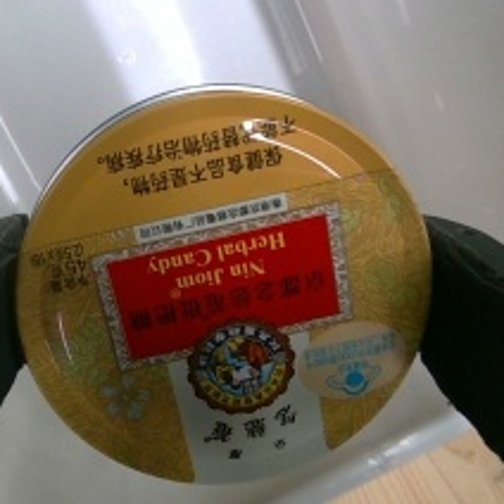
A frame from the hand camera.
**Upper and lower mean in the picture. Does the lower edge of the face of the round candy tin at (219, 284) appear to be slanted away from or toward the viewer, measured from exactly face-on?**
Away

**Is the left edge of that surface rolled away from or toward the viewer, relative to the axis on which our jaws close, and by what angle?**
2° toward

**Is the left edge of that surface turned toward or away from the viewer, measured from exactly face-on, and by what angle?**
8° toward

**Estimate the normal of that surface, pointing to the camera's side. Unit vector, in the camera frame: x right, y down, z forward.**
[0.19, 0.25, -0.95]

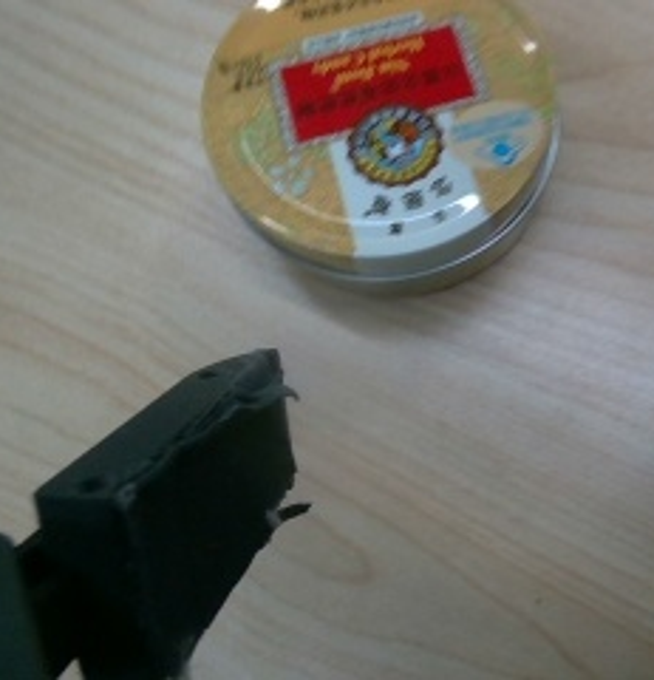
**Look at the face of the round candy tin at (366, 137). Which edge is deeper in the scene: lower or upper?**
Upper

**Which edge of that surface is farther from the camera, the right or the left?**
Left

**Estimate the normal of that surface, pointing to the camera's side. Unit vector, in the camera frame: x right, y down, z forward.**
[-0.28, -0.25, -0.93]

